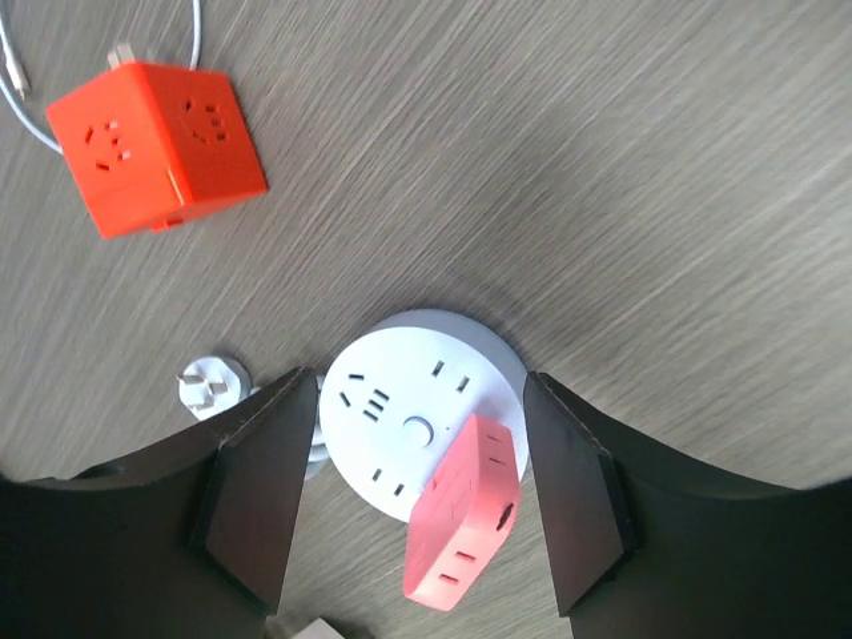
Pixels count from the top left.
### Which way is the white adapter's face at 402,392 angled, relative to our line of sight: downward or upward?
Down.

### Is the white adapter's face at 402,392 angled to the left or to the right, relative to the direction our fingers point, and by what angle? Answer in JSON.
{"direction": "left", "degrees": 24}

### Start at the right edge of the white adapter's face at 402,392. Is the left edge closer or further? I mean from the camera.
Further.

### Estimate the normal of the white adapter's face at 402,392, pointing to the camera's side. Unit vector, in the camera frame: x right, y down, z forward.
x=-0.35, y=0.25, z=-0.90

